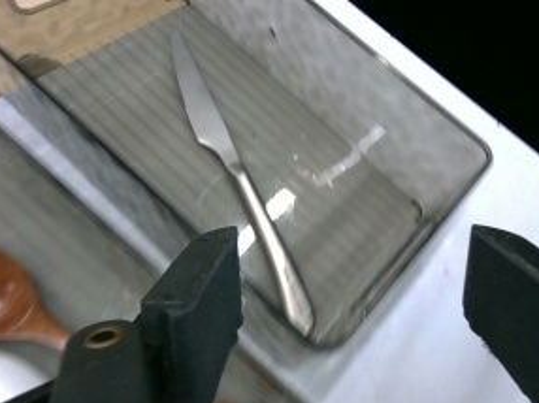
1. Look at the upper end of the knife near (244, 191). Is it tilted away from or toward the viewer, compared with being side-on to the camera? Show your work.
Ends: upper (166, 34); lower (314, 331)
Axis, lower to upper (right, down, forward): x=-0.42, y=-0.82, z=0.39
Result: away from the viewer
